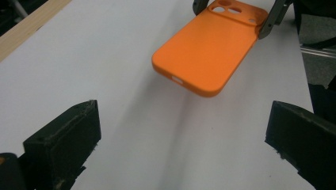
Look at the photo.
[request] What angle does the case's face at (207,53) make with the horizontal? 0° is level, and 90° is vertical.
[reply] 2°
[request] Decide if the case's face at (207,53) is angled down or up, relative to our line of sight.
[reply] up
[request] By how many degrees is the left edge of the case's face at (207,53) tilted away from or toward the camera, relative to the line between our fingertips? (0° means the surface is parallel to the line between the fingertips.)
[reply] toward the camera by 1°
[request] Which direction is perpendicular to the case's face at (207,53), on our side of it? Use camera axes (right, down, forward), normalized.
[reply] (0.02, -0.57, -0.82)
